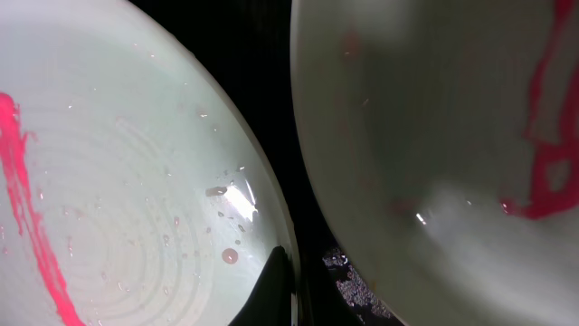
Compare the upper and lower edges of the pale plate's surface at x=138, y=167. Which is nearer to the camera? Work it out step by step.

Normal (right, down, forward): (-0.15, 0.26, -0.95)
Result: upper

